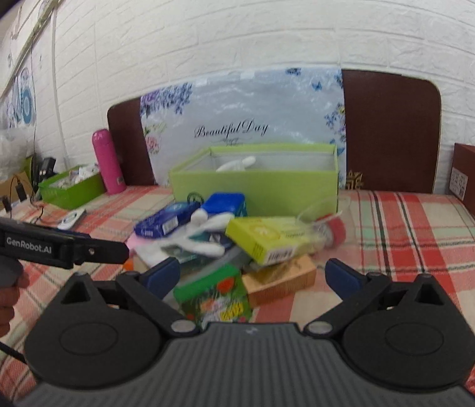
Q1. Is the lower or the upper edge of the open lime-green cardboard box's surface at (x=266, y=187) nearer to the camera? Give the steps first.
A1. Normal (right, down, forward): [-0.36, 0.48, -0.80]
Result: upper

